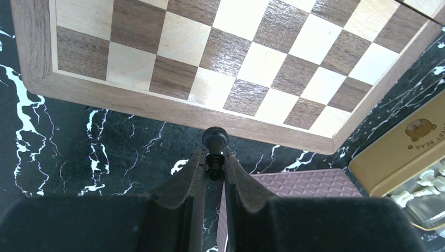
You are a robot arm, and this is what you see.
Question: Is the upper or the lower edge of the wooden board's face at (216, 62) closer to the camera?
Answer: upper

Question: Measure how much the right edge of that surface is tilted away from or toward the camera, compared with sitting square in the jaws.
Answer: 8 degrees away

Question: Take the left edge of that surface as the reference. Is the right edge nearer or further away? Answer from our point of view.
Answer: further away

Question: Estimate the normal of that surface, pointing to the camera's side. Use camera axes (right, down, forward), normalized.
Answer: [0.15, 0.61, -0.78]

